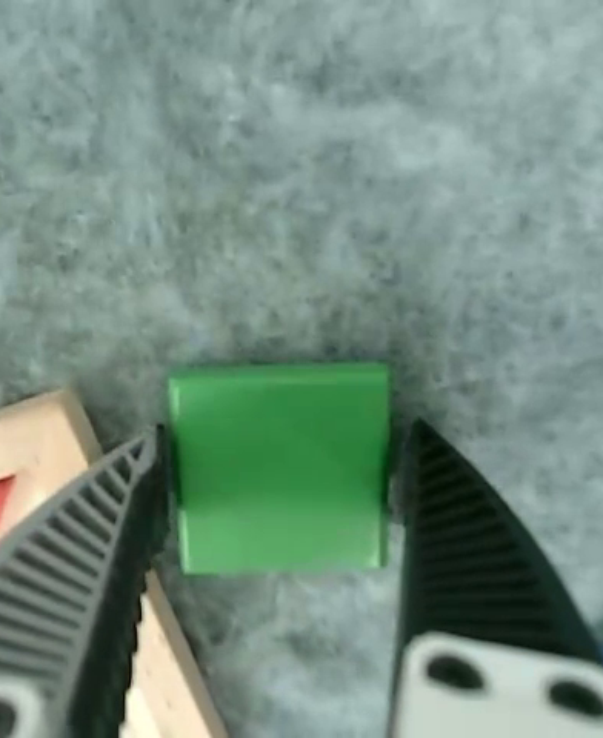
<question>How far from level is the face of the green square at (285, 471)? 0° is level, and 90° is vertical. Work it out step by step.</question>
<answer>Normal (right, down, forward): [0.05, 0.28, -0.96]
Up: [0.06, 0.27, -0.96]
Result: 1 deg</answer>
